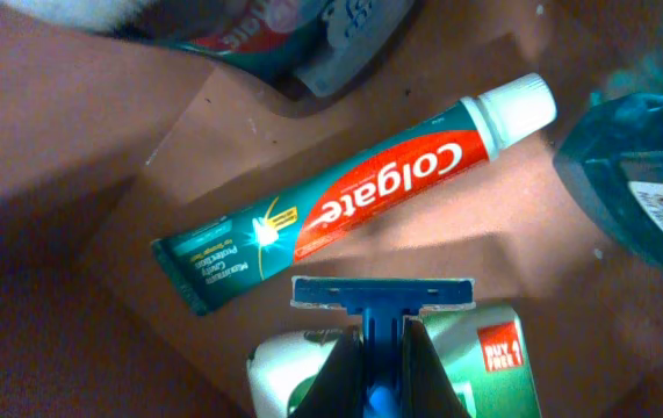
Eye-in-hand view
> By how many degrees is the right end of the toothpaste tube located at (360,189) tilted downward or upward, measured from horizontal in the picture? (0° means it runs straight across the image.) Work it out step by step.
Ends: right (549,91); left (172,287)
Result: 28° up.
